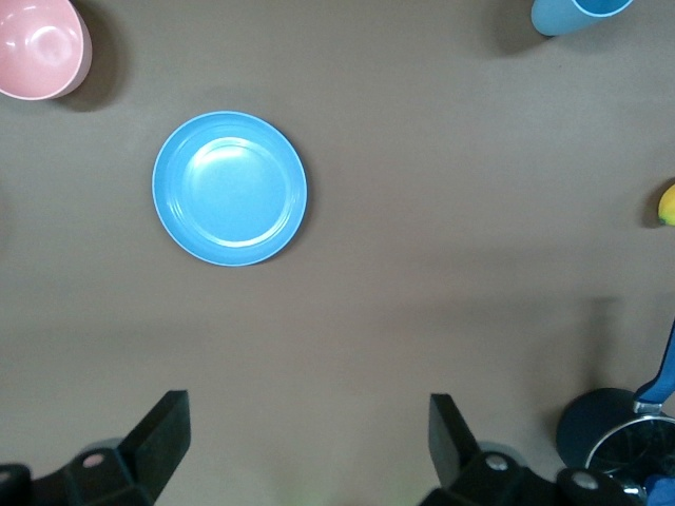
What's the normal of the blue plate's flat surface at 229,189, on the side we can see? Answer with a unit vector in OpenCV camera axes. (0.01, 0.21, -0.98)
